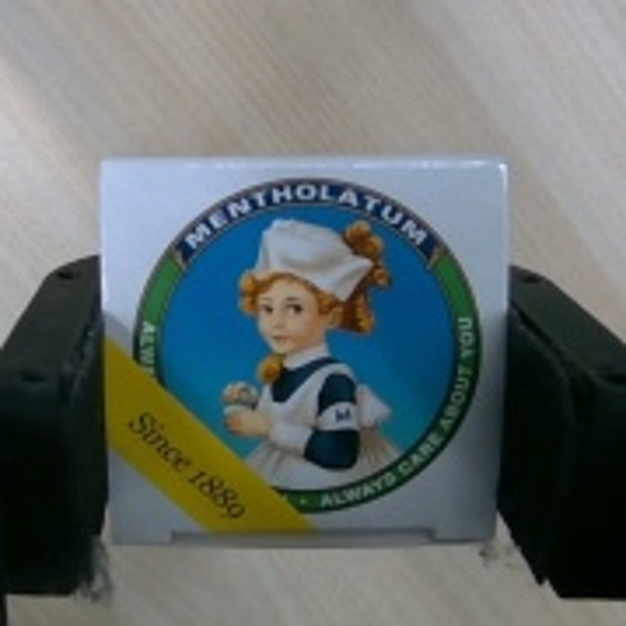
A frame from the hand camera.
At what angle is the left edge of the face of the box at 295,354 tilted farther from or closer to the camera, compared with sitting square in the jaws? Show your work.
Normal (right, down, forward): [0.10, 0.14, -0.99]
Line between the fingertips: [0.99, 0.00, 0.12]
Result: farther by 1°
